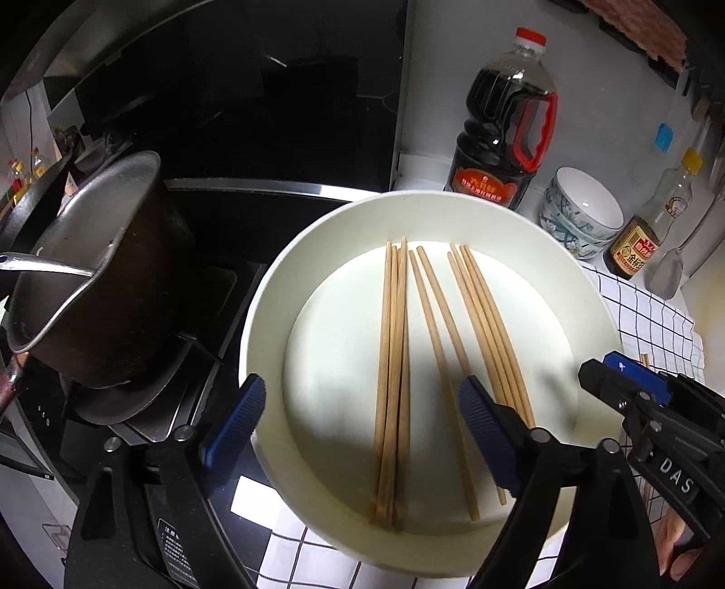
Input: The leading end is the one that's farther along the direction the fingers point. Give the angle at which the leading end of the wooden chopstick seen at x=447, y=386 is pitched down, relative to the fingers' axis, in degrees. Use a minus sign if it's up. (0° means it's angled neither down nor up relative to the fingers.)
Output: -44
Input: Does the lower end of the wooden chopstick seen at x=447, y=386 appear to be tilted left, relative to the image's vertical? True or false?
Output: False
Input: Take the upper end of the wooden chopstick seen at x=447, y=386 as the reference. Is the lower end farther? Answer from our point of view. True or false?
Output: False
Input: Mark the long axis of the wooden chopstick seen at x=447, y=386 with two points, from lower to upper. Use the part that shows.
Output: x=472, y=521 and x=409, y=251
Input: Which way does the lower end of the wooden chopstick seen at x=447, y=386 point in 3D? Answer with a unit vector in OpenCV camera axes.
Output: x=0.14, y=0.84, z=-0.52
